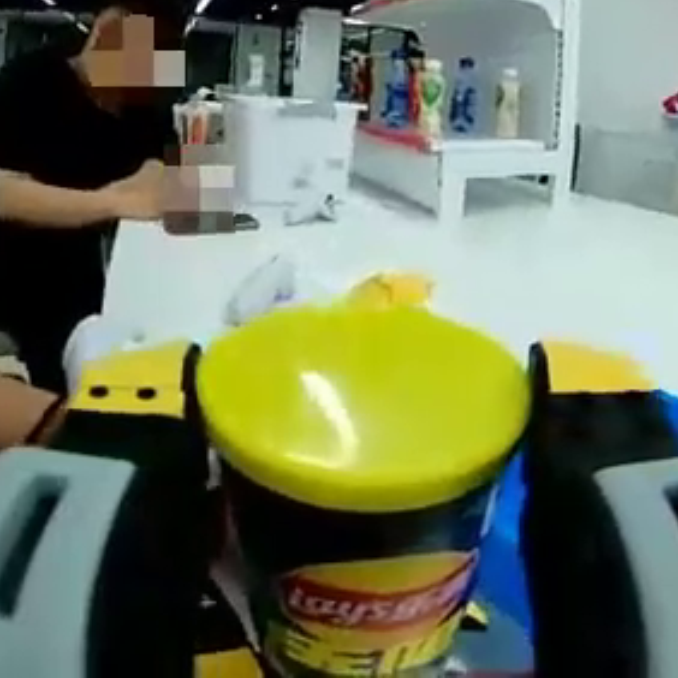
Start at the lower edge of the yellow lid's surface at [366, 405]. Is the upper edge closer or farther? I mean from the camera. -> farther
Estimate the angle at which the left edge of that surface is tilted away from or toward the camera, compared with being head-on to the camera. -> 6° toward
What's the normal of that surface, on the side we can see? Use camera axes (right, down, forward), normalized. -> x=0.05, y=-0.80, z=-0.60
